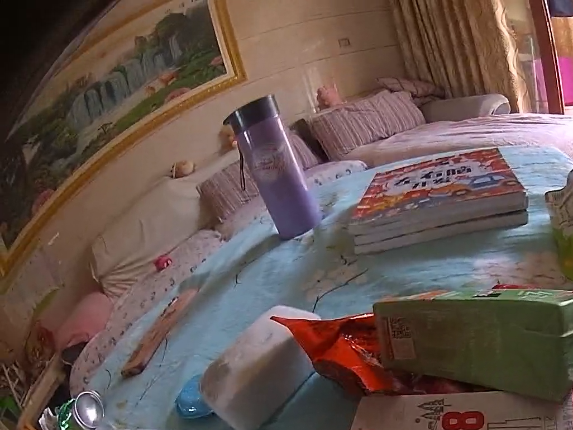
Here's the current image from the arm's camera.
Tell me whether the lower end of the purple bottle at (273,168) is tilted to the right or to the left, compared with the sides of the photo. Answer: right
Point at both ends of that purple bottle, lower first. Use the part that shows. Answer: (302,234) and (248,102)
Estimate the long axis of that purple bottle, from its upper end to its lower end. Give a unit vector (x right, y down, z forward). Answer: x=0.43, y=0.89, z=0.13
